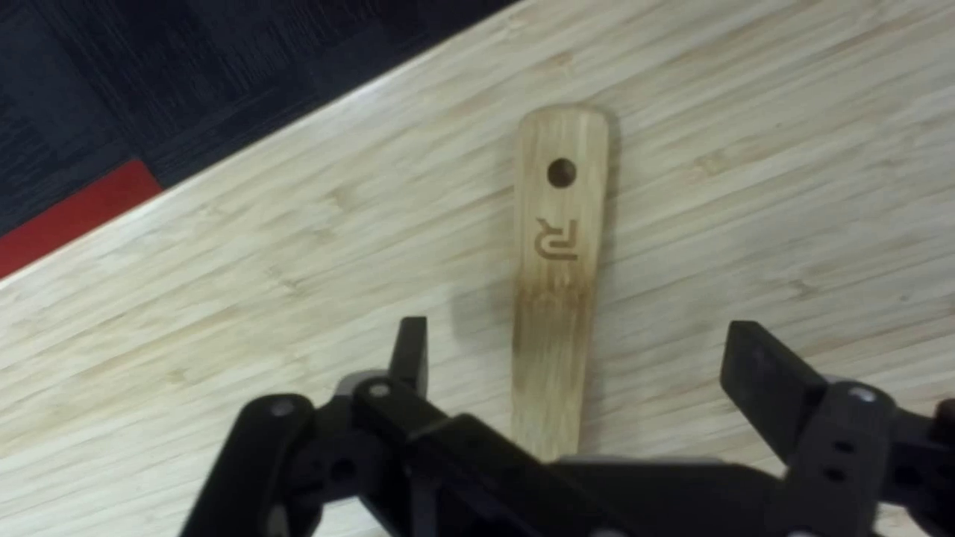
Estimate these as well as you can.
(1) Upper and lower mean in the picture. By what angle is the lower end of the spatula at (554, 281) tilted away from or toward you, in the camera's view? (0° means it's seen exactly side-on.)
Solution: 19° away from me
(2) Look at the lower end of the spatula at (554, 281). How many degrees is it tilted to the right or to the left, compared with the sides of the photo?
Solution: 4° to the left
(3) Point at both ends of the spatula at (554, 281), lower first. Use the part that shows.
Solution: (542, 459) and (566, 103)
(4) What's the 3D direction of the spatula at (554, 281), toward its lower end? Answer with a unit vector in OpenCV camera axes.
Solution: (-0.02, 0.96, 0.28)
